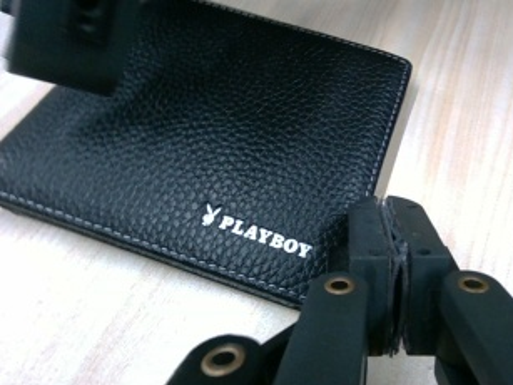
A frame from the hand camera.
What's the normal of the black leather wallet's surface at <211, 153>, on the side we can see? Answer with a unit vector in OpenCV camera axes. [-0.16, -0.48, -0.86]
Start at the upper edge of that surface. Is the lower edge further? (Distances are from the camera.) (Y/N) N
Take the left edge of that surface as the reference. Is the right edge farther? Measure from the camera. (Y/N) N
